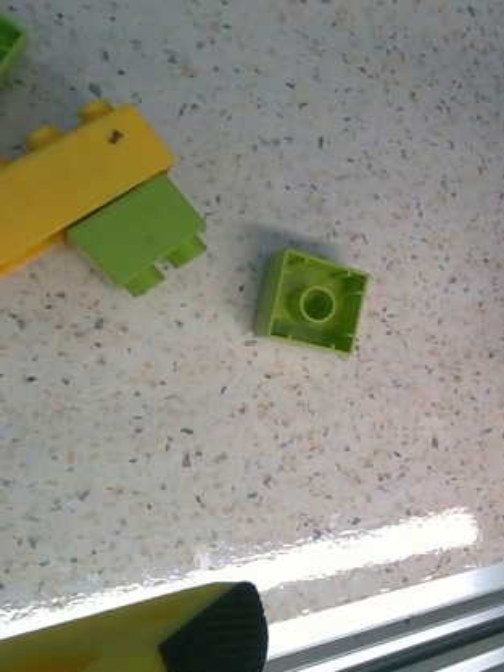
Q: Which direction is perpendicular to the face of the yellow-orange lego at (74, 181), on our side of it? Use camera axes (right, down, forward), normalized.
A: [0.23, 0.01, -0.97]
